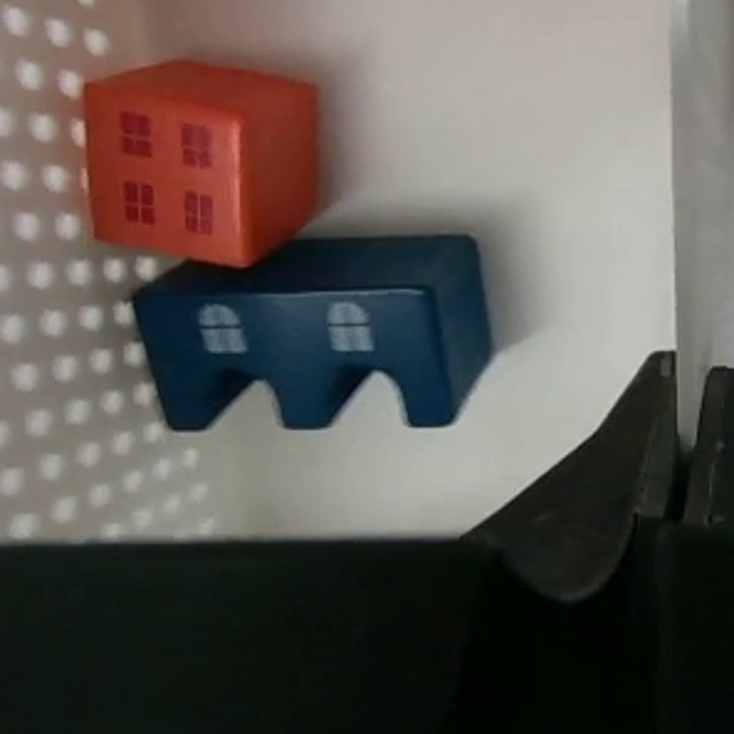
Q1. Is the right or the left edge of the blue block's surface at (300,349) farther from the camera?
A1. Left

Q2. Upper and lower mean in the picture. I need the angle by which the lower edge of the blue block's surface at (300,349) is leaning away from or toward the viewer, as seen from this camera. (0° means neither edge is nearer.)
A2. Away by 28°

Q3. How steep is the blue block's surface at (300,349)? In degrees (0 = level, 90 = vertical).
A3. 0°

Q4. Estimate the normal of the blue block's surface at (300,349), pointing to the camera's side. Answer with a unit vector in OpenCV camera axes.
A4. x=-0.36, y=0.45, z=-0.82

